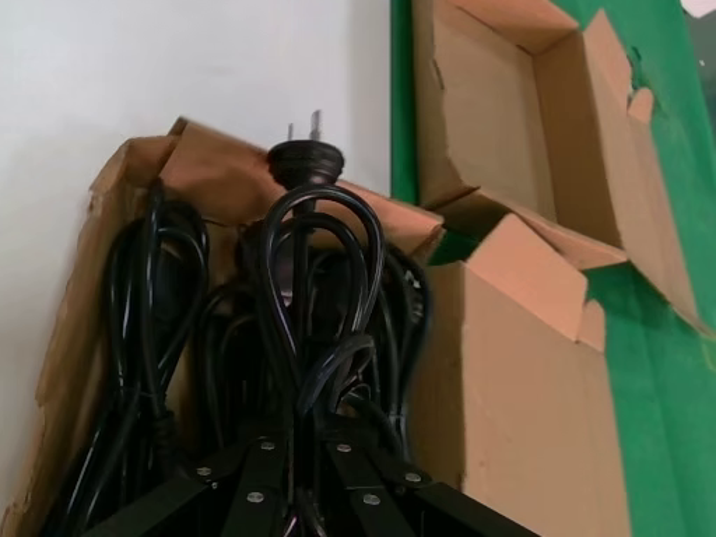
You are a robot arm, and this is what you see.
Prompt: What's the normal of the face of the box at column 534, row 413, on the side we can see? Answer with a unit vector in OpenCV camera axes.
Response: [0.77, -0.19, -0.61]

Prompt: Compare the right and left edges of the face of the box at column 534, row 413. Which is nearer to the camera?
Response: Left.

